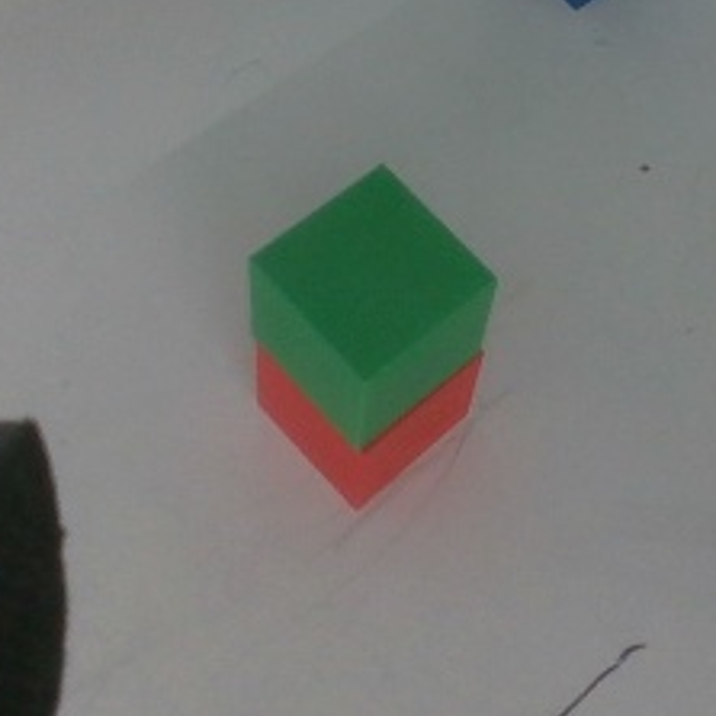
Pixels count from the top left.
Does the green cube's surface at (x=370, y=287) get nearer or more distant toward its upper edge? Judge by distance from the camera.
more distant

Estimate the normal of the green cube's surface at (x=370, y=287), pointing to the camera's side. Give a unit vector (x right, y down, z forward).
(0.04, -0.32, -0.95)

